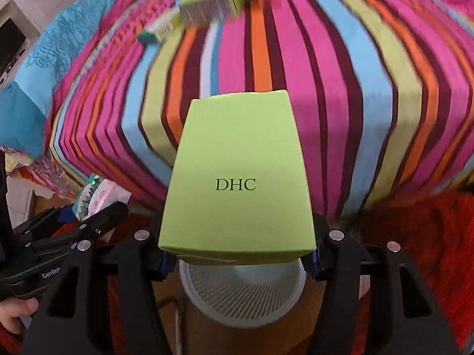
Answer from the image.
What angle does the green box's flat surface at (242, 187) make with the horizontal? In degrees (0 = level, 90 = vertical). 17°
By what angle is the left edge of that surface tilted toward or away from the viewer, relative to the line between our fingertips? Away by 3°
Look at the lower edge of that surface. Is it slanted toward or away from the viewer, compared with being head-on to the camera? Toward
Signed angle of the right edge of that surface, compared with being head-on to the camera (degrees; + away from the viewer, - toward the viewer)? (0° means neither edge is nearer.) -3
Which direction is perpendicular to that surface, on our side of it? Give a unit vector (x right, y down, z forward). (-0.06, -0.45, -0.89)
